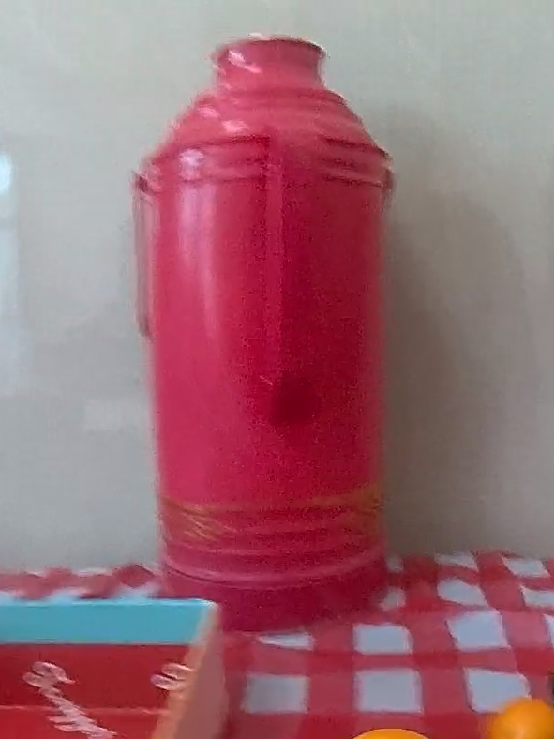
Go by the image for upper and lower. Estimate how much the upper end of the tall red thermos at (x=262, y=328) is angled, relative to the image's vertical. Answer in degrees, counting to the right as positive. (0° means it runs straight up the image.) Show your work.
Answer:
Ends: upper (x=265, y=35); lower (x=275, y=629)
Result: -1
